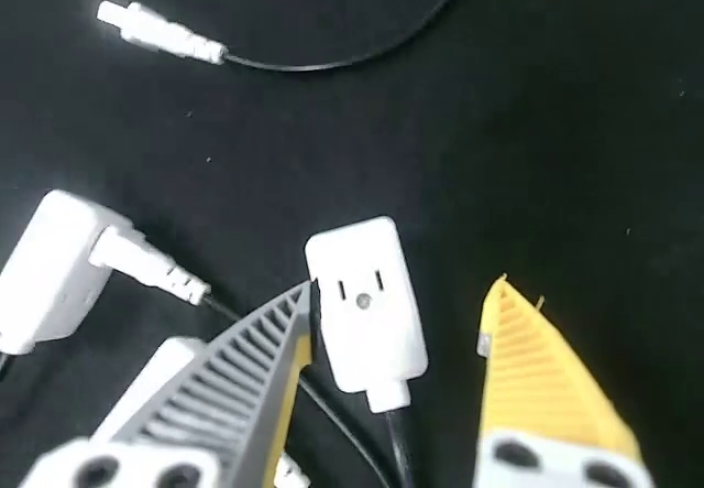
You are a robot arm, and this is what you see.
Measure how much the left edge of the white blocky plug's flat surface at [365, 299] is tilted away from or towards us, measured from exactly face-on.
6 deg away
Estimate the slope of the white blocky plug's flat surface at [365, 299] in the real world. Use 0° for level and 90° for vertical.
2 deg
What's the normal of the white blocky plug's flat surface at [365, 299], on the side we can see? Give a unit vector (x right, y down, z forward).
[-0.13, -0.24, -0.96]
